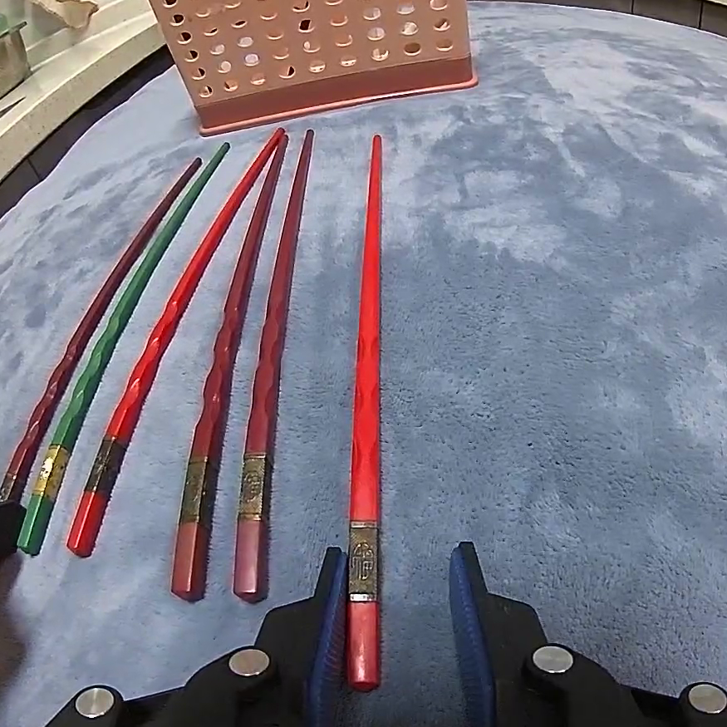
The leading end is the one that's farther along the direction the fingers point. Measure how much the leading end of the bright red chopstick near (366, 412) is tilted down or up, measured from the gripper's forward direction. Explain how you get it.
Ends: upper (376, 135); lower (364, 690)
Axis, lower to upper (right, down, forward): (0.02, -0.77, 0.64)
Fingers: (0.07, -0.12, 0.99)
Result: 44 deg up

